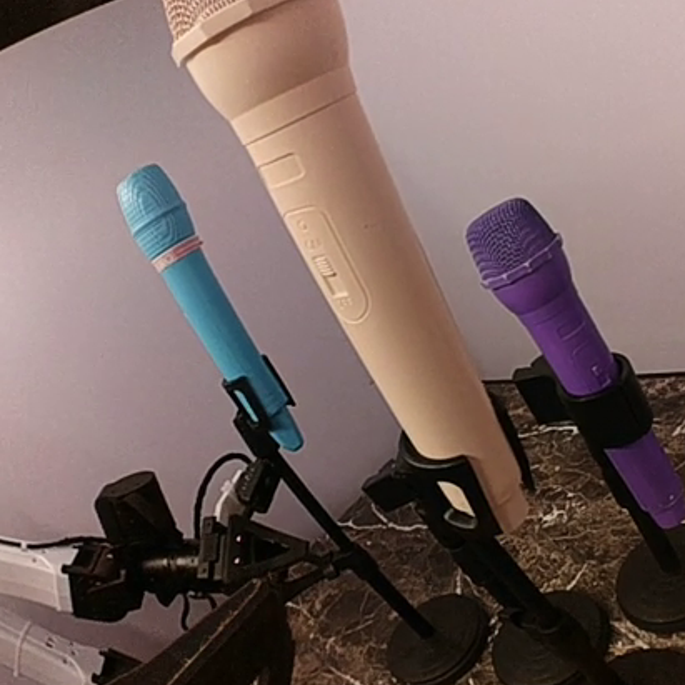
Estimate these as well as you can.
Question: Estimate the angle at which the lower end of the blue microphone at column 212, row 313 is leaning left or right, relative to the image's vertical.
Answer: right by 33 degrees

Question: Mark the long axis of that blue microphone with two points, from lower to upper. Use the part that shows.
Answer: column 305, row 444 and column 130, row 175

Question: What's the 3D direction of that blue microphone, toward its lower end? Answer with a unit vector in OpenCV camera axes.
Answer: (0.53, 0.80, 0.28)

